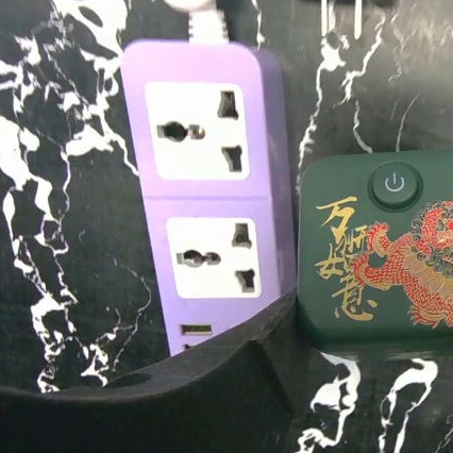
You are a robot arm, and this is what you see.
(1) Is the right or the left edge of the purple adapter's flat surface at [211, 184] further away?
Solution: left
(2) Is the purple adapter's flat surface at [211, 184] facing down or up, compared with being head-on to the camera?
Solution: down
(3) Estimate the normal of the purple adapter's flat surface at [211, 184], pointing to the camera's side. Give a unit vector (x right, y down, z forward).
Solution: [-0.31, 0.29, -0.91]
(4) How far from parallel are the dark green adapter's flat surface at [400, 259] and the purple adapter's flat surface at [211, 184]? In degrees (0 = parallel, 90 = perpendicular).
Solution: 37 degrees
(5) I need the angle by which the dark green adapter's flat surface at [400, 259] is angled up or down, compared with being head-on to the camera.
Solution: up by 16 degrees
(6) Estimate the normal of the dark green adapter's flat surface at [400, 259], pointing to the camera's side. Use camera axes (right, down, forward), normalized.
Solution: [-0.40, -0.34, -0.85]
